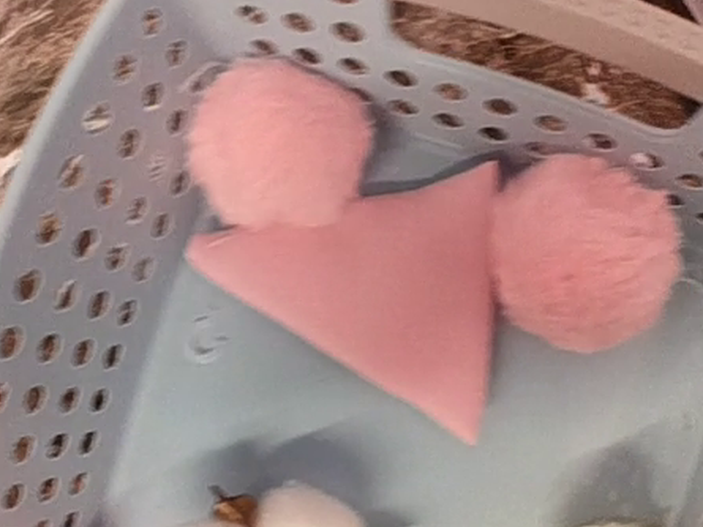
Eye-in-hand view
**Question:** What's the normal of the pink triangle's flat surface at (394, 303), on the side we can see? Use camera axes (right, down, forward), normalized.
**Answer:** x=-0.13, y=-0.14, z=-0.98

